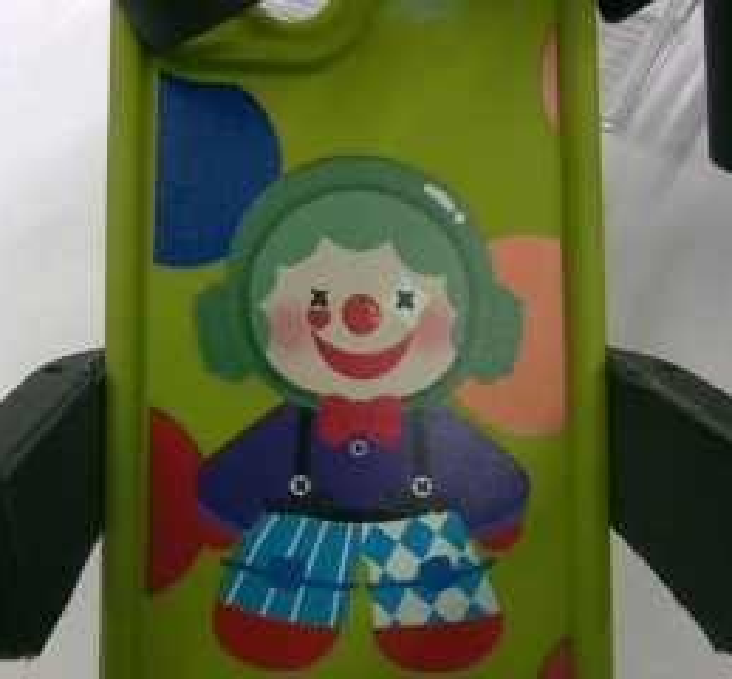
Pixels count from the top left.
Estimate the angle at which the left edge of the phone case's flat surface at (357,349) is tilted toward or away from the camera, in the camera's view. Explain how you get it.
Normal (right, down, forward): x=0.11, y=-0.09, z=-0.99
Result: 6° toward the camera.
